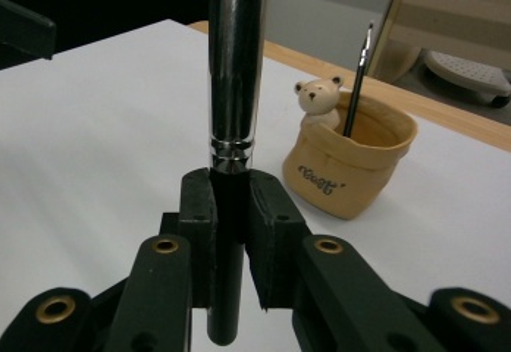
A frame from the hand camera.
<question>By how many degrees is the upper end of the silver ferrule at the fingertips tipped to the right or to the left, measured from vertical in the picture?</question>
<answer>4° right.</answer>
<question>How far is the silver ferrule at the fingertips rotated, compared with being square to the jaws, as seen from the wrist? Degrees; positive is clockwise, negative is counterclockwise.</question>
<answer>1</answer>
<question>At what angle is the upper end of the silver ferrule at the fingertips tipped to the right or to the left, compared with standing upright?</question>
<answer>0°.</answer>
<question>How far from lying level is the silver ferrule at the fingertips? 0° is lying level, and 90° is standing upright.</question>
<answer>73°.</answer>
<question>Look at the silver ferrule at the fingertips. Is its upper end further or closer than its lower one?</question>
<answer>Closer.</answer>
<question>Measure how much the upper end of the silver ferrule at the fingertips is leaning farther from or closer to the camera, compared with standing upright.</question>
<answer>17° farther.</answer>
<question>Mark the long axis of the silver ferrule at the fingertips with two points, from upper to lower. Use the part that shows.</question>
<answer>[241, 0] and [229, 173]</answer>
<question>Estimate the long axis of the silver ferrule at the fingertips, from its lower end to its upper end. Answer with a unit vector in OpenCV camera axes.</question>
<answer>[0.10, -0.89, -0.45]</answer>
